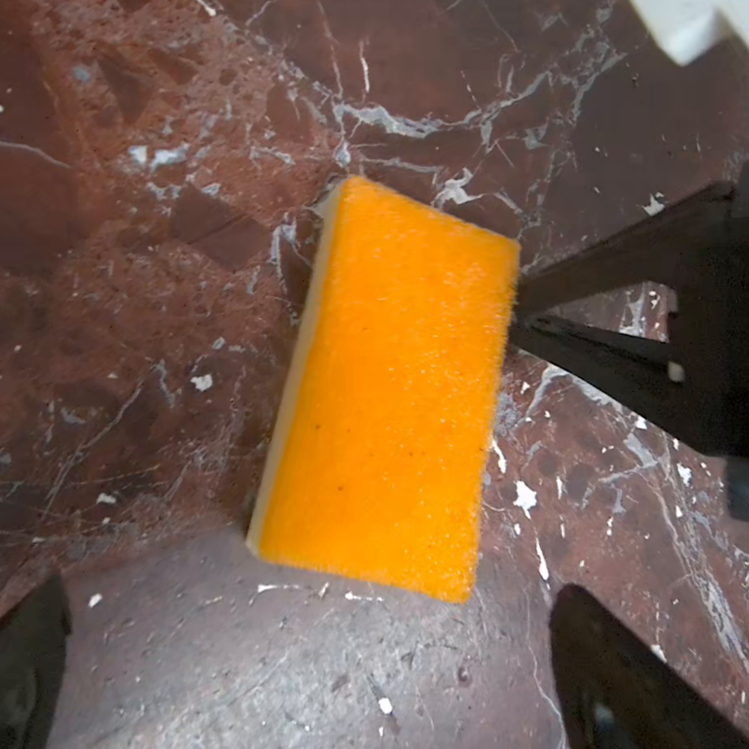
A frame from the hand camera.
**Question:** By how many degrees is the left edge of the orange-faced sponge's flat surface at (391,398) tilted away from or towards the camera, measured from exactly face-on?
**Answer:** towards by 25 degrees

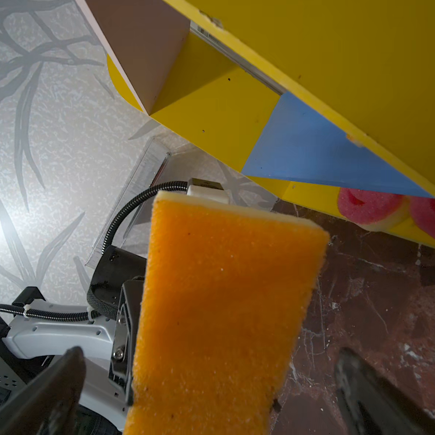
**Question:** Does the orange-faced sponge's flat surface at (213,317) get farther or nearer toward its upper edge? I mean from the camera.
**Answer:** nearer

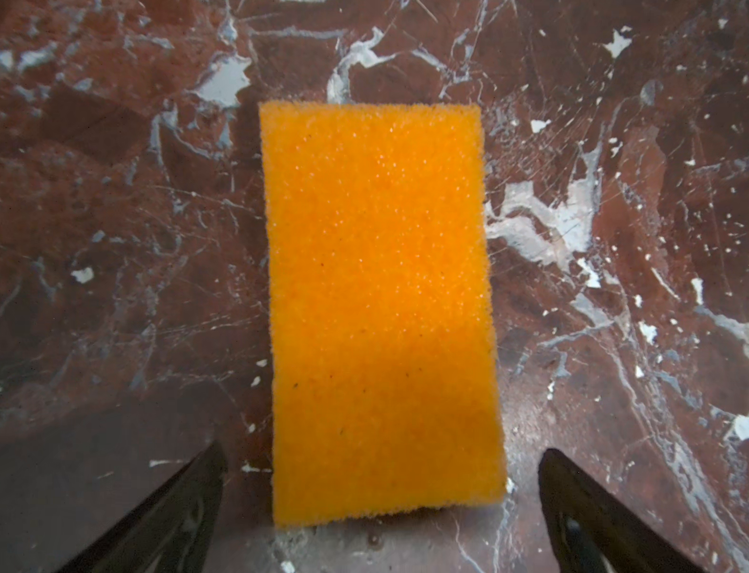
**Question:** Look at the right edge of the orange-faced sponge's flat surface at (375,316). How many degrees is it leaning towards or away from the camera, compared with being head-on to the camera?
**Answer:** away by 6 degrees

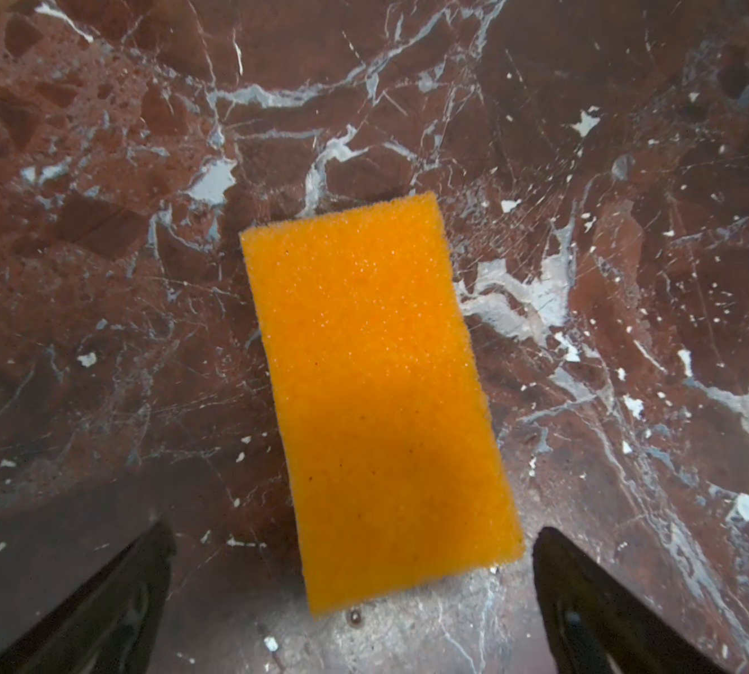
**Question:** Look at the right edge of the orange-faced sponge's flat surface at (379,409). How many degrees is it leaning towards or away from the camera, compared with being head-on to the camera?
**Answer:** away by 8 degrees

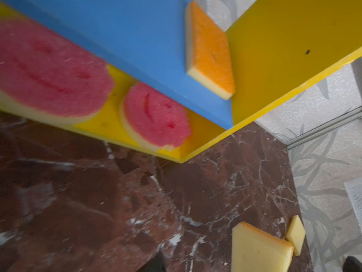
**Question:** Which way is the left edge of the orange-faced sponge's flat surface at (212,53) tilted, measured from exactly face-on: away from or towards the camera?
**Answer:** towards

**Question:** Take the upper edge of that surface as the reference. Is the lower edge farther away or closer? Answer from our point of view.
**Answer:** closer

